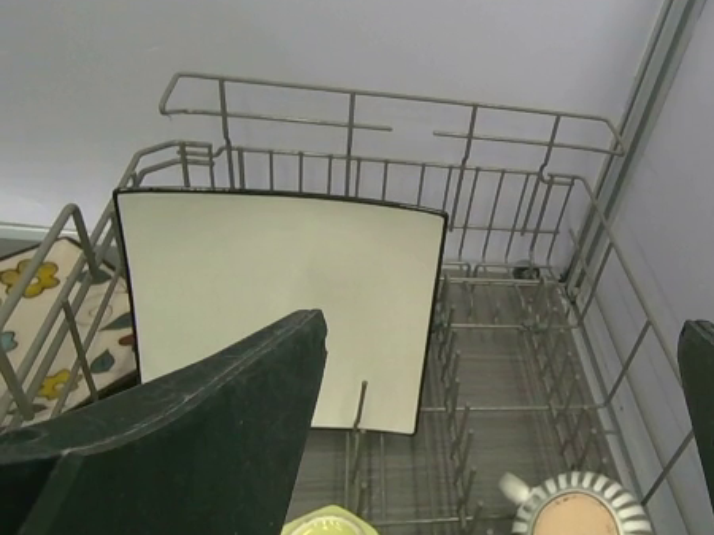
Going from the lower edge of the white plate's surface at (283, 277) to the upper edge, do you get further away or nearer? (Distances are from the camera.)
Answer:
nearer
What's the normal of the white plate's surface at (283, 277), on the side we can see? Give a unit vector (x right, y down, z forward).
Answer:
(0.01, 0.53, -0.85)
